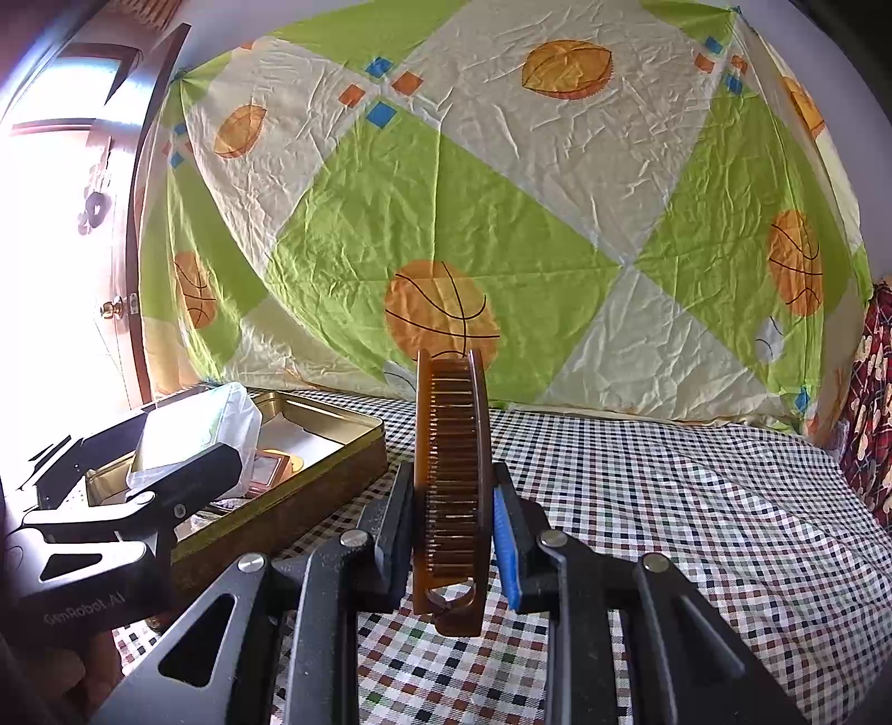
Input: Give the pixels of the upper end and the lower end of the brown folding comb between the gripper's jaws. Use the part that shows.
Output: 454,349 and 448,636
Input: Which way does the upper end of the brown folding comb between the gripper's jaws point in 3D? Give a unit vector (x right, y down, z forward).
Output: x=0.02, y=-0.92, z=0.38
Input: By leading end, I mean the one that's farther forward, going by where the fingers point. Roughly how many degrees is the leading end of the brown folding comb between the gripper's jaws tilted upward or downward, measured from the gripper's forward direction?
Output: 56 deg up
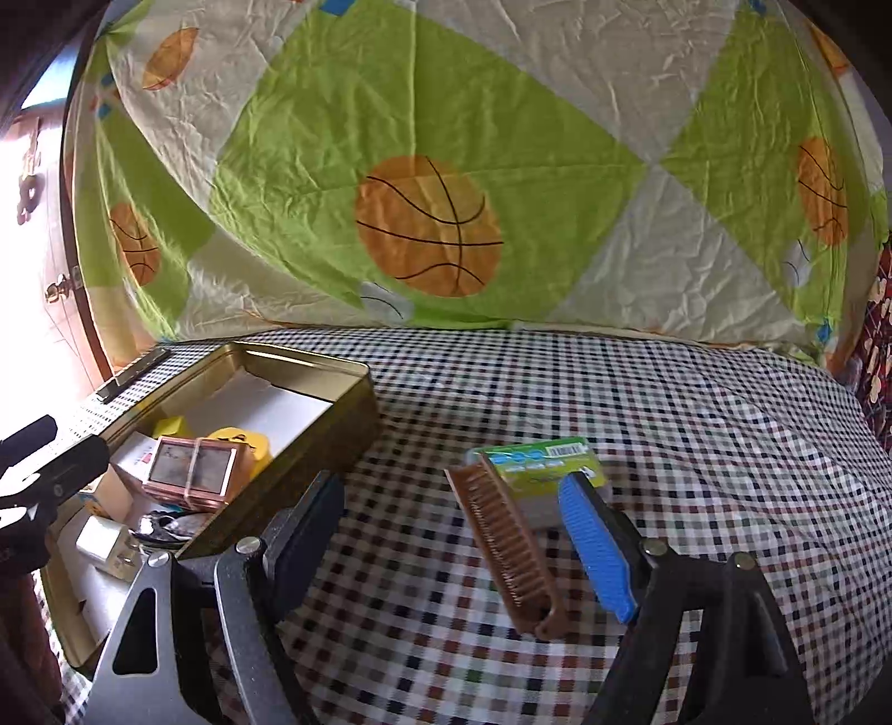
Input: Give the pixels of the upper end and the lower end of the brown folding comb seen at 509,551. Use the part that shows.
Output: 469,458 and 550,642
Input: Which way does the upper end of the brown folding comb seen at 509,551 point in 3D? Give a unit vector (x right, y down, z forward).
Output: x=-0.32, y=-0.68, z=0.67
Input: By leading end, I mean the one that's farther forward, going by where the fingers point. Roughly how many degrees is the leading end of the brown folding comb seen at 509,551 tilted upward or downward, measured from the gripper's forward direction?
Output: 34 deg up
